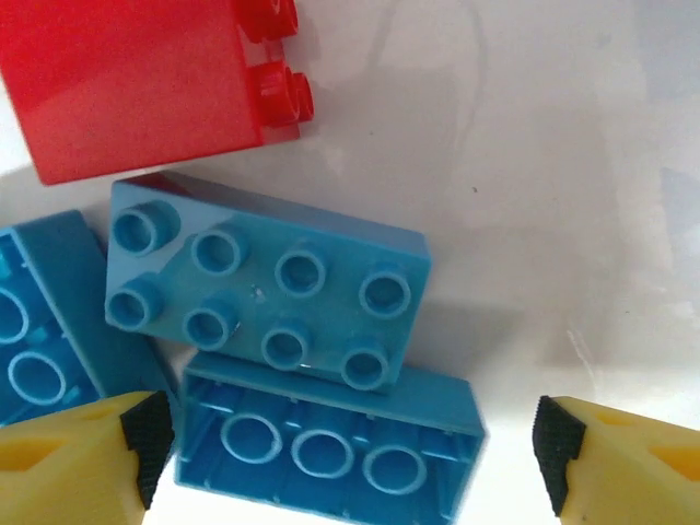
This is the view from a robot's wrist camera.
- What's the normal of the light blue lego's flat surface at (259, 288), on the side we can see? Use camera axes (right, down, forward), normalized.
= [-0.06, 0.29, -0.95]
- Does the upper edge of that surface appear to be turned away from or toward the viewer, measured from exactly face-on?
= toward the viewer
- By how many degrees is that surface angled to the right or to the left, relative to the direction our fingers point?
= to the left by 3°
